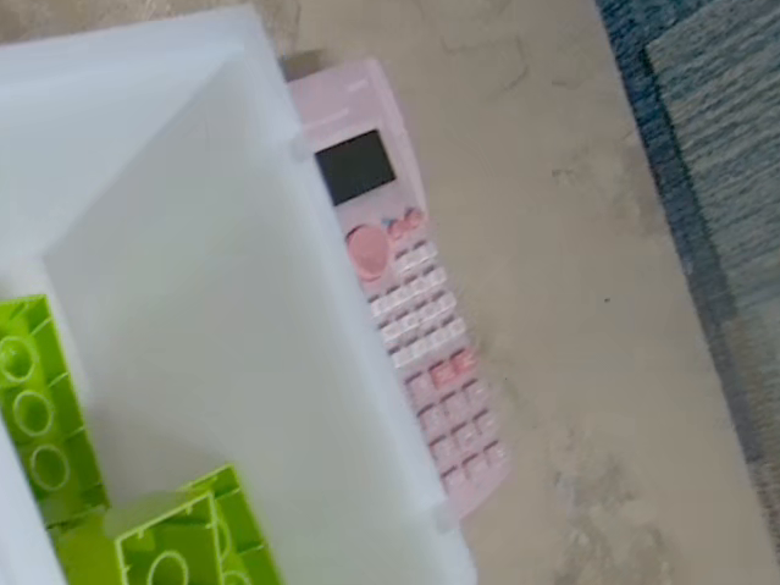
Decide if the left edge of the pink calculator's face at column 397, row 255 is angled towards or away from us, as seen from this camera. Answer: towards
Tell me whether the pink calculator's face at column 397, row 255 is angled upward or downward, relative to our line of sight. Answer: up
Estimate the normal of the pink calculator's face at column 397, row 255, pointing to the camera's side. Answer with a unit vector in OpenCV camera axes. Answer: [0.78, -0.37, -0.50]
